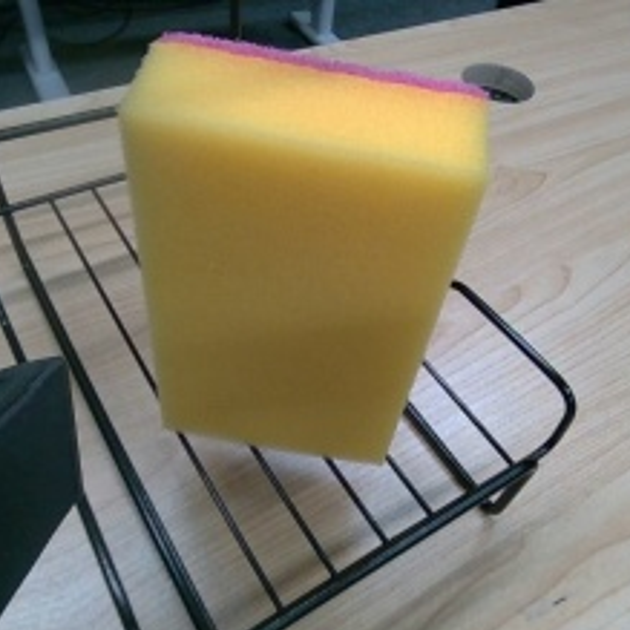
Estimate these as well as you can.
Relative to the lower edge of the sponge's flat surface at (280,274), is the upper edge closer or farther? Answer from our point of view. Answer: closer
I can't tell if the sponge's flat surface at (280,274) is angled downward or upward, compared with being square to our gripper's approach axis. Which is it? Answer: downward
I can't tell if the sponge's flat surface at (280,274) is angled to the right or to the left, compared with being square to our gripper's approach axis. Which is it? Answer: to the left
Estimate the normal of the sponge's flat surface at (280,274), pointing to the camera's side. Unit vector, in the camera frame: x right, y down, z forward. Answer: [-0.12, 0.71, -0.69]
